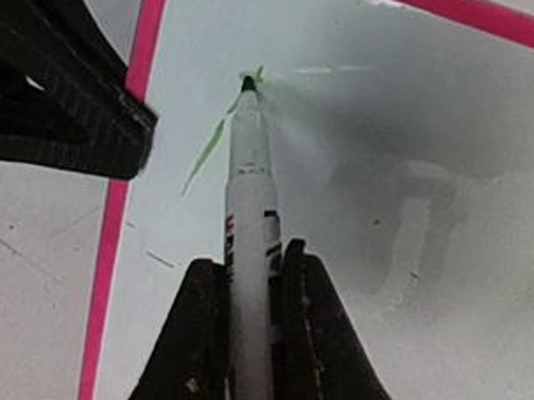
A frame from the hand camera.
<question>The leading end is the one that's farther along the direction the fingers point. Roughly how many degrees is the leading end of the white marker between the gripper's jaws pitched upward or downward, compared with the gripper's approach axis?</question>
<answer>7 degrees downward.</answer>
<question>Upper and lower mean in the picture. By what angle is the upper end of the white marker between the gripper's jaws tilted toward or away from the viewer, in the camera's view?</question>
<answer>50 degrees away from the viewer.</answer>
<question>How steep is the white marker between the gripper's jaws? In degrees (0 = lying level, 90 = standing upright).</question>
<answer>29 degrees.</answer>
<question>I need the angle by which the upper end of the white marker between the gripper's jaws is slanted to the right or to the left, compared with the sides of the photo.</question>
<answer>2 degrees to the left.</answer>
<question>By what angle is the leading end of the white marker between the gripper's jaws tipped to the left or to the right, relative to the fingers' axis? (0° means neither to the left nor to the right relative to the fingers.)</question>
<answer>1 degree to the left.</answer>
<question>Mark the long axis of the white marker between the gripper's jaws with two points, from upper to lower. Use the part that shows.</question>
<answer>(246, 76) and (258, 399)</answer>
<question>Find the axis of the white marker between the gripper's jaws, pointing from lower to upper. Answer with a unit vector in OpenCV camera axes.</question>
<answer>(-0.04, -0.65, 0.76)</answer>
